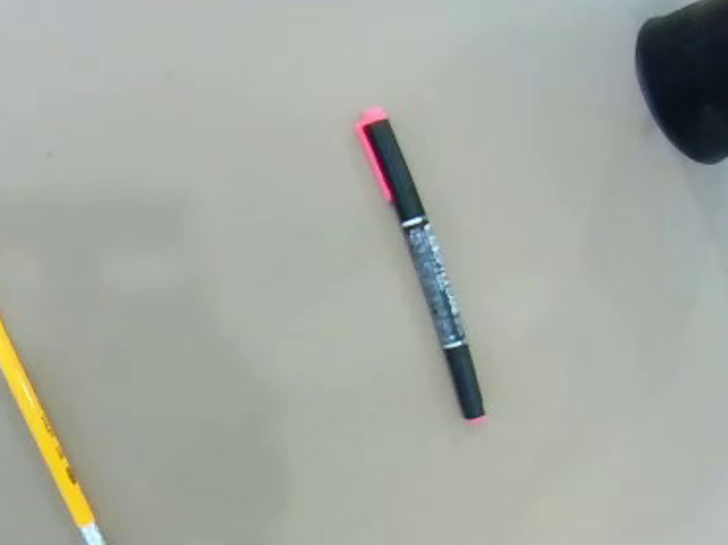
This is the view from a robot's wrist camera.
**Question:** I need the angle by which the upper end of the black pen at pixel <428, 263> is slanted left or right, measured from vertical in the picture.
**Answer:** Left by 20°

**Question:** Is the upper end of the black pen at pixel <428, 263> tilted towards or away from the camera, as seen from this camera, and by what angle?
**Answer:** Towards the camera by 4°

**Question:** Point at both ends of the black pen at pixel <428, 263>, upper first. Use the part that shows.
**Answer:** <367, 110> and <477, 421>

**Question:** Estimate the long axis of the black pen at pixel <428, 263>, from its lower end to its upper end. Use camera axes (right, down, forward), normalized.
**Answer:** (-0.34, -0.94, -0.05)

